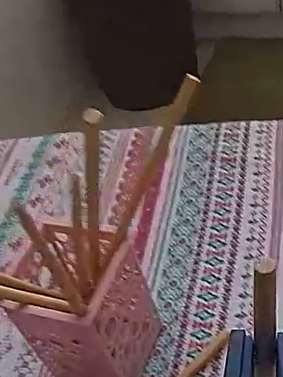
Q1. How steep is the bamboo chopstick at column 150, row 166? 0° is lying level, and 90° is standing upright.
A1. 51 degrees.

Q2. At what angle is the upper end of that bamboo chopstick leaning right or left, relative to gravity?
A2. Right by 38 degrees.

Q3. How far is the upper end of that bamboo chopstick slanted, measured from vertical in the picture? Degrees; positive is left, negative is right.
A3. -25

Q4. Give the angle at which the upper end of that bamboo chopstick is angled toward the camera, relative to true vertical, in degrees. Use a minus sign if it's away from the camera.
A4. -10

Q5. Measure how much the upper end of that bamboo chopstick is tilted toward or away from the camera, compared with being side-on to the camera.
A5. Toward the camera by 22 degrees.

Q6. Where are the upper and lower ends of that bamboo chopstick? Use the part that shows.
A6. column 194, row 76 and column 109, row 258

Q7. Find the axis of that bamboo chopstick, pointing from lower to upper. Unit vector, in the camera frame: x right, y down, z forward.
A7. (0.38, -0.83, -0.40)

